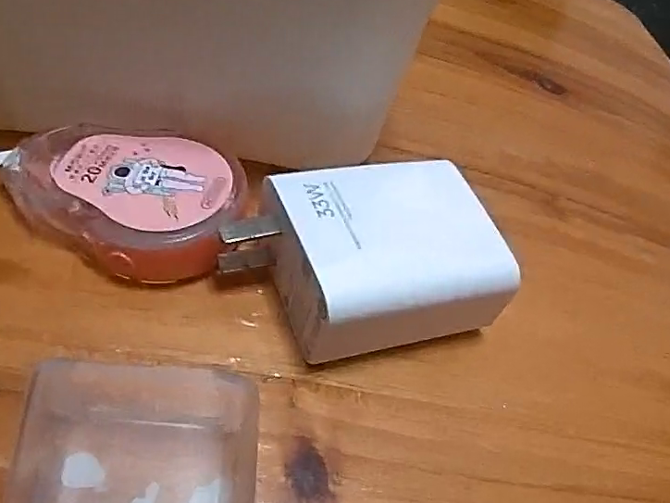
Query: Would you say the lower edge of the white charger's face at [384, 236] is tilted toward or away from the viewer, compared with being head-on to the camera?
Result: Toward the viewer
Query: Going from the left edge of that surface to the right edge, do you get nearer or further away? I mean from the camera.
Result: Further away
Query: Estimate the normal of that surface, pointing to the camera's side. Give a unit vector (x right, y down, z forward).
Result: (0.21, -0.62, -0.76)
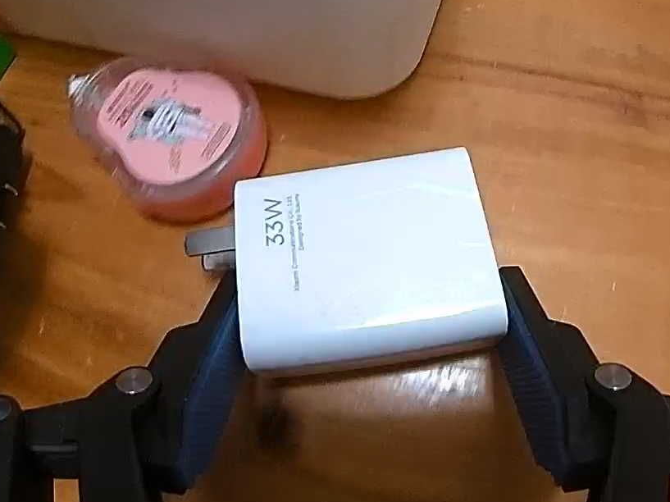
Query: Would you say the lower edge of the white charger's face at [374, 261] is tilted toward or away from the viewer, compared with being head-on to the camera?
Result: Toward the viewer
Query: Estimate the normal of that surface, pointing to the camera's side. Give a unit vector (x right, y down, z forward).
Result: (-0.12, -0.32, -0.94)
